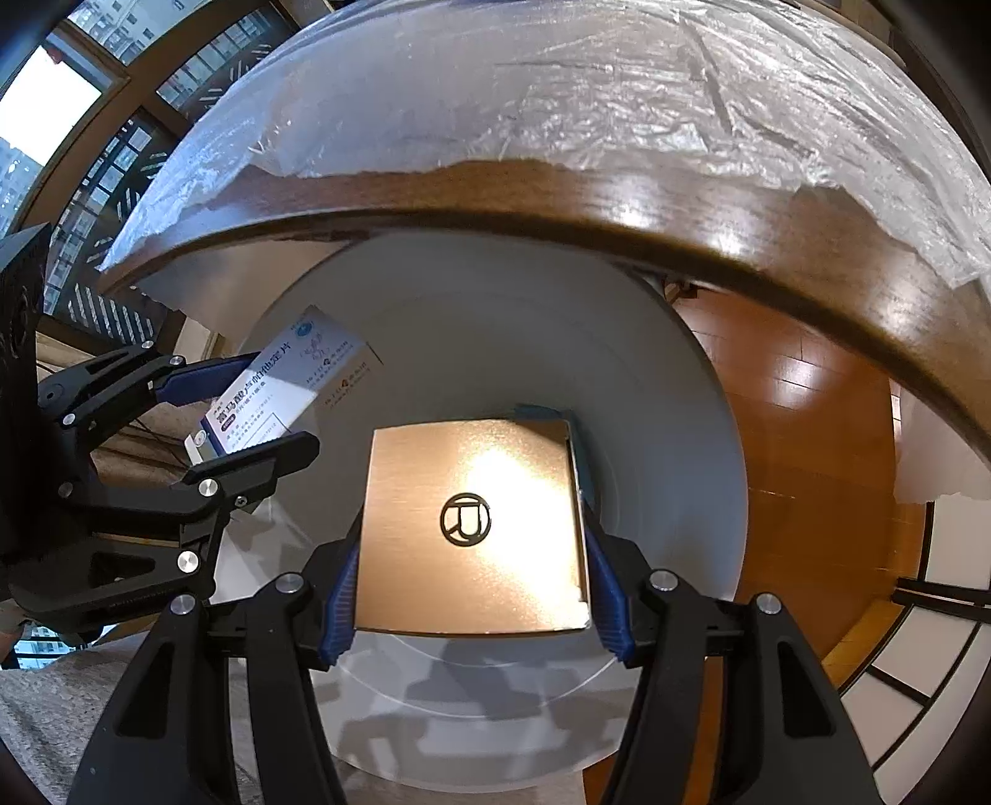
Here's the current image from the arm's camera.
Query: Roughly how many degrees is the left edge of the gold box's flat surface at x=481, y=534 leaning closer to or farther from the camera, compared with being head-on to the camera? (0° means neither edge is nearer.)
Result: Farther from the camera by 7°.
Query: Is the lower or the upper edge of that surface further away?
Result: The upper edge.
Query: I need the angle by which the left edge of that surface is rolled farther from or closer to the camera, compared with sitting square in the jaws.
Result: Farther from the camera by 7°.
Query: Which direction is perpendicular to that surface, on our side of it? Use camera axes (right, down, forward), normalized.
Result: x=-0.09, y=-0.58, z=-0.81
